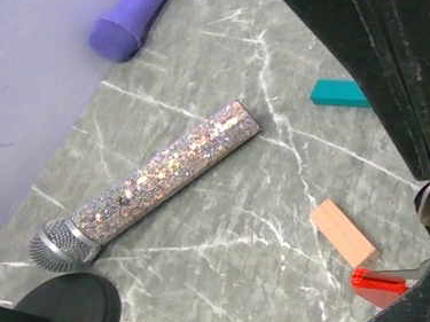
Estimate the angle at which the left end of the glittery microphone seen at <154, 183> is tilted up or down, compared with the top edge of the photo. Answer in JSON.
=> {"direction": "down", "degrees": 37}
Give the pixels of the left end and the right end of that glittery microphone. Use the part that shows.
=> <40, 267> and <248, 113>
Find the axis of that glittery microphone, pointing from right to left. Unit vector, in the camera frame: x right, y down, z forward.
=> x=-0.76, y=0.65, z=0.06
